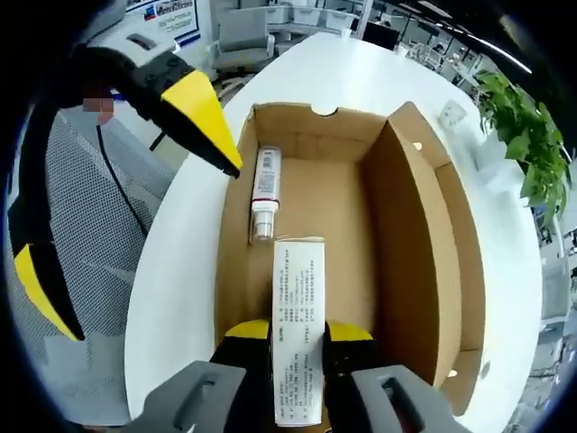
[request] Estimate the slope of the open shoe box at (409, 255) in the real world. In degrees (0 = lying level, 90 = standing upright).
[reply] 2°
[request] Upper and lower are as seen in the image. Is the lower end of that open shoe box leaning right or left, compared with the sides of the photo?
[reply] right
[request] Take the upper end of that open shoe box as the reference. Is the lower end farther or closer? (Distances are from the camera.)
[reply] closer
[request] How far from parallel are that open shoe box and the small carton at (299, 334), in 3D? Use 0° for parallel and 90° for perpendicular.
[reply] 2°
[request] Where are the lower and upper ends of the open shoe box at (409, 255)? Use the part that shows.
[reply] (411, 388) and (372, 126)
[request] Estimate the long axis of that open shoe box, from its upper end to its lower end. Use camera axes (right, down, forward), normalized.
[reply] [-0.03, 0.89, -0.46]
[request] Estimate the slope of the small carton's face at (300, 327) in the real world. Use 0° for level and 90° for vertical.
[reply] 2°
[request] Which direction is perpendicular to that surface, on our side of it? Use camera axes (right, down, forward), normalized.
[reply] [-0.01, -0.43, -0.90]
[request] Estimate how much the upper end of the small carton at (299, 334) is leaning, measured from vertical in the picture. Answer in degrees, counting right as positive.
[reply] 1
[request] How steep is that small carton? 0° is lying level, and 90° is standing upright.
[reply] 0°
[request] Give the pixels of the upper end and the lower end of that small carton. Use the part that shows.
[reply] (300, 237) and (297, 427)
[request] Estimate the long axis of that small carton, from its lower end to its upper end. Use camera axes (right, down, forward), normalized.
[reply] [0.04, -0.90, 0.43]
